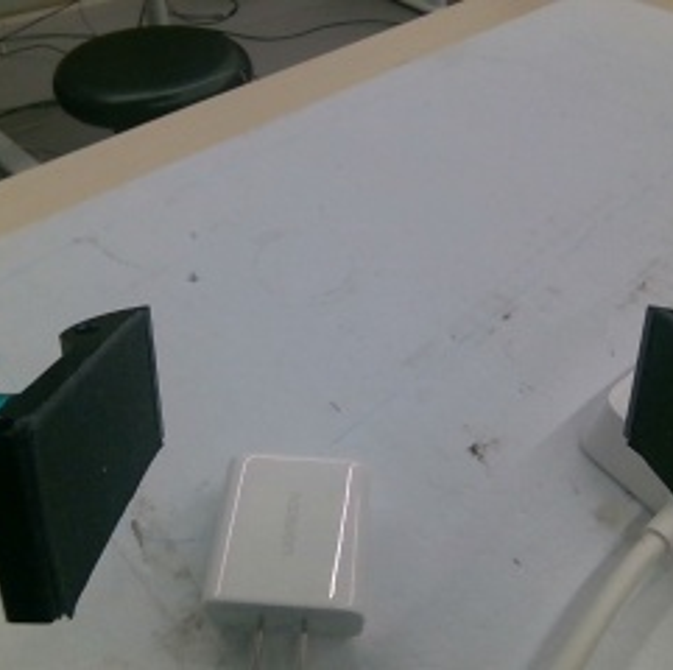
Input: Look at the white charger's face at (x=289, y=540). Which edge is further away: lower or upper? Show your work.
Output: Normal (right, down, forward): (0.02, -0.67, -0.74)
Result: the upper edge
